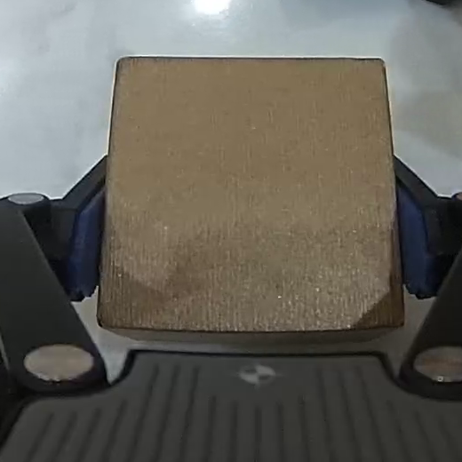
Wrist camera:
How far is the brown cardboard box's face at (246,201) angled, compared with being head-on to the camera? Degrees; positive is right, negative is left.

-1

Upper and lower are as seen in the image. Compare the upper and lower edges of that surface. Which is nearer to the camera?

the lower edge

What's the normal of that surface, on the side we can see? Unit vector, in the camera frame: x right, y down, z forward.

[-0.05, -0.18, -0.98]

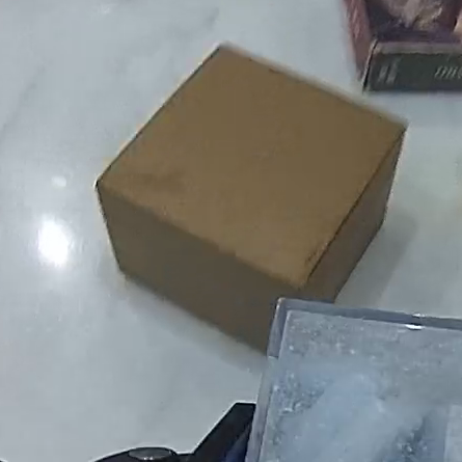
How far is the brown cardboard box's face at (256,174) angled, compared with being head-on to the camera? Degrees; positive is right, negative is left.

0

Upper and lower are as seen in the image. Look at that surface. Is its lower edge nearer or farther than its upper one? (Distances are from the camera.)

nearer

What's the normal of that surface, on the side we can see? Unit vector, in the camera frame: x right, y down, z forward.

[-0.03, -0.55, -0.83]

